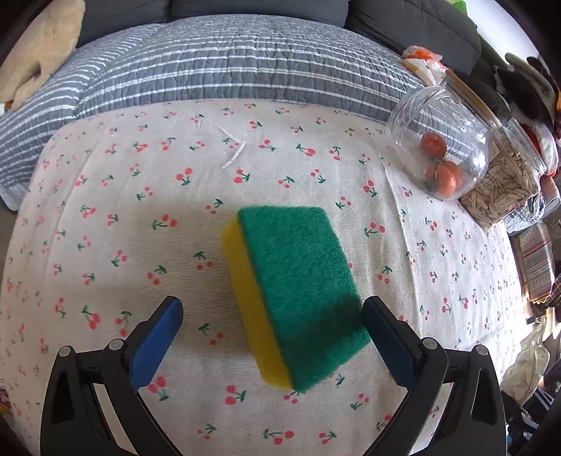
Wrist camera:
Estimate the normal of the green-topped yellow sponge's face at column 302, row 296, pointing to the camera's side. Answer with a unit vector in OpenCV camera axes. [0.32, -0.48, -0.82]
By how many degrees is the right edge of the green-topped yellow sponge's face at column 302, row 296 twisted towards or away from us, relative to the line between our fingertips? 16 degrees away from us.
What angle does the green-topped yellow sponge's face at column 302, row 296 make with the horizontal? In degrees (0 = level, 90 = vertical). 10 degrees.
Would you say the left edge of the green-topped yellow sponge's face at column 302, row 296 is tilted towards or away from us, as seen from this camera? Towards us.
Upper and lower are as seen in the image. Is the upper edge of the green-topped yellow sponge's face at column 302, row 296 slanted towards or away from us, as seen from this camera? Away from us.
